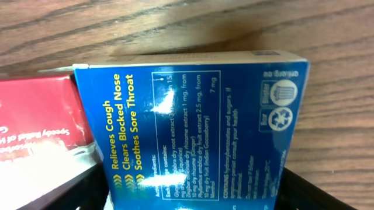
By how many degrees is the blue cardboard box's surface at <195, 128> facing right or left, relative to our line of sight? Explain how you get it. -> Normal (right, down, forward): x=-0.06, y=0.34, z=-0.94
Result: 1° left.
